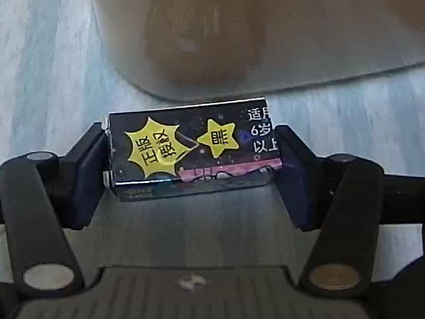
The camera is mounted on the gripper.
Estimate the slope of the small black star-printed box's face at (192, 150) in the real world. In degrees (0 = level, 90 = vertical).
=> 5 degrees
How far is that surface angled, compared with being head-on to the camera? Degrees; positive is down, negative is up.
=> -18
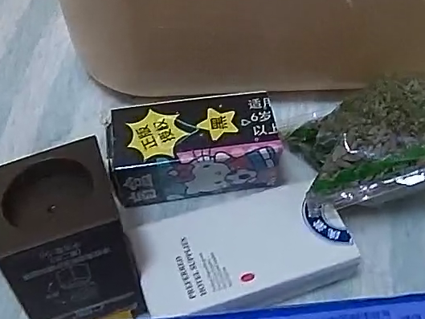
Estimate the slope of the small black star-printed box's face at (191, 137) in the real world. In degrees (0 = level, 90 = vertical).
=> 2 degrees
